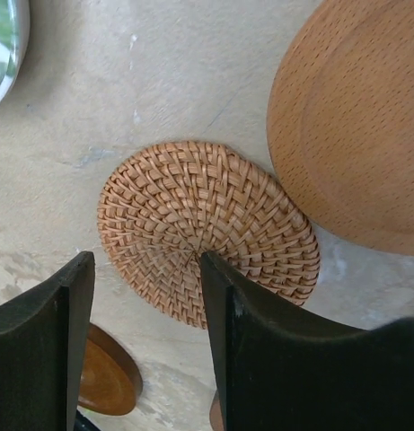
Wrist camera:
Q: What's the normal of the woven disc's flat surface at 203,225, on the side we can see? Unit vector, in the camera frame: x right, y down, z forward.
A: [-0.27, 0.45, -0.85]
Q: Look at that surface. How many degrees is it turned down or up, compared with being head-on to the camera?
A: down by 30 deg
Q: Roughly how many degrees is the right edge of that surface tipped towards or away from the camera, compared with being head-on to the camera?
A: towards the camera by 18 deg
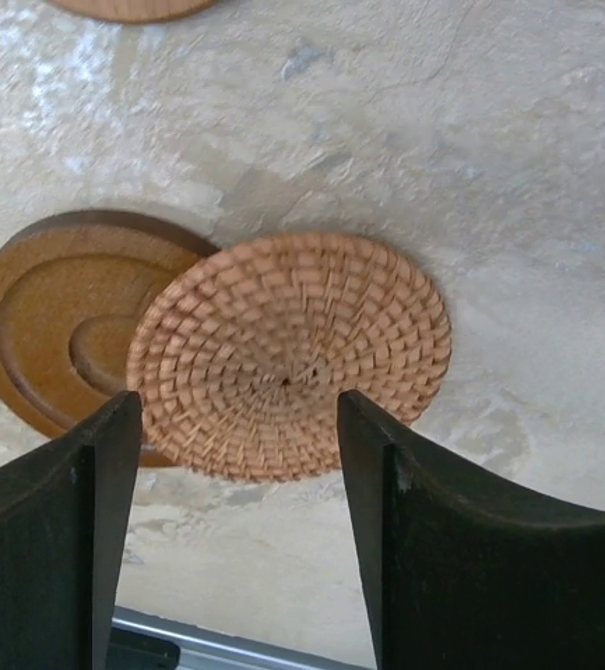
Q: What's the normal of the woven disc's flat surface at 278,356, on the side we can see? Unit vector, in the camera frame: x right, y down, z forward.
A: [0.20, 0.62, -0.76]
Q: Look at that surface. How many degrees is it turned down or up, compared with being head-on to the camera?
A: down by 41 deg
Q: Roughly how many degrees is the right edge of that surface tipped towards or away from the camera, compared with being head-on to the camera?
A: away from the camera by 13 deg
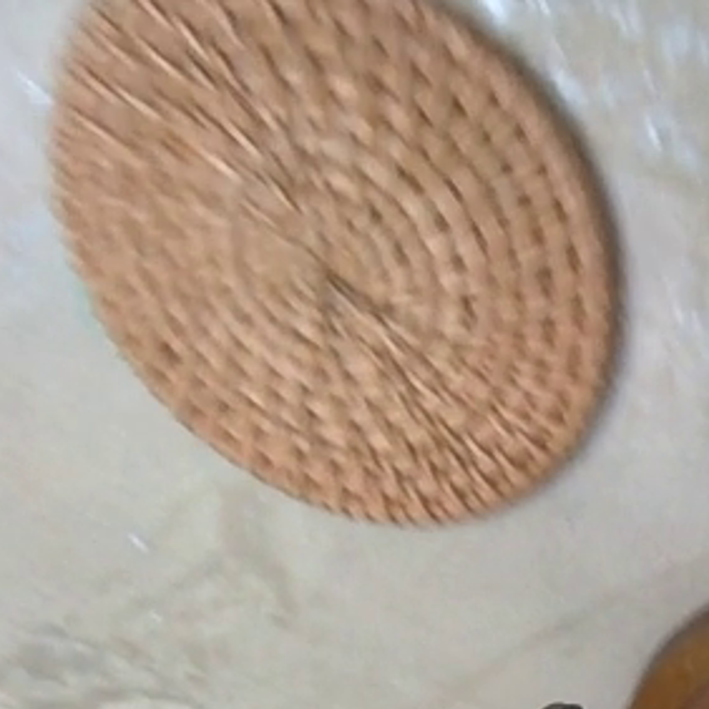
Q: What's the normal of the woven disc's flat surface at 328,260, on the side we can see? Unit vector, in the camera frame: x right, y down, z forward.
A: [-0.46, 0.35, -0.82]
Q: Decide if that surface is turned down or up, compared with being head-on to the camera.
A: down
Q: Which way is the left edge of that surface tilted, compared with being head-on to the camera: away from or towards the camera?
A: away from the camera
